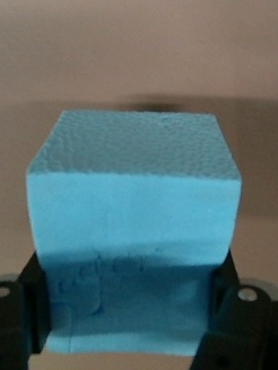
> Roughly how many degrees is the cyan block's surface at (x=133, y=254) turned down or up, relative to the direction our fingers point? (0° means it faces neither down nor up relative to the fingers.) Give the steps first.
Normal (right, down, forward): x=0.00, y=0.46, z=-0.89
Fingers: x=0.05, y=-0.27, z=0.96
Result: down by 12°
